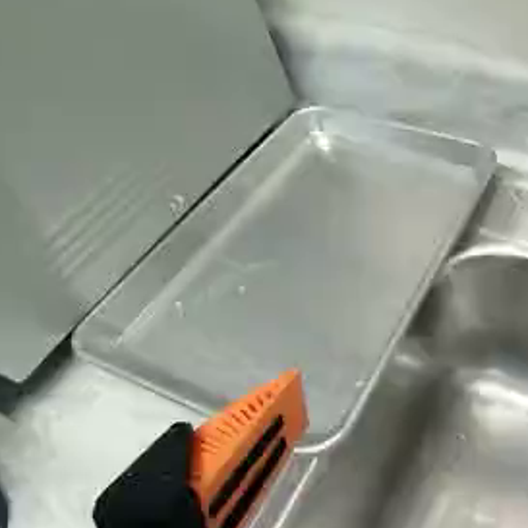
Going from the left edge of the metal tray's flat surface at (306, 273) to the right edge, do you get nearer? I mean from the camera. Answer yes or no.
yes

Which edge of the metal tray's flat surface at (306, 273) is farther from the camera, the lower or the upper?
upper

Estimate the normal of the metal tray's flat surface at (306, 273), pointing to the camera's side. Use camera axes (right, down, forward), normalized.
[-0.36, -0.61, -0.71]

